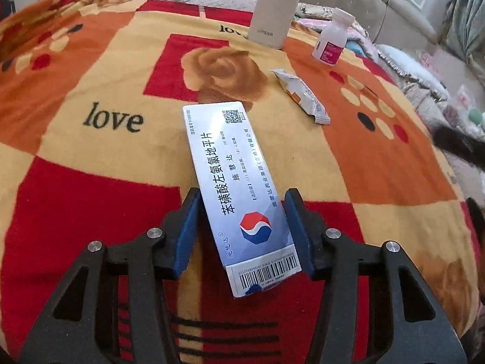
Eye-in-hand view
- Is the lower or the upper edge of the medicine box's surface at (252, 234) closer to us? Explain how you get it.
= Normal (right, down, forward): (0.22, -0.39, -0.89)
Result: Lower
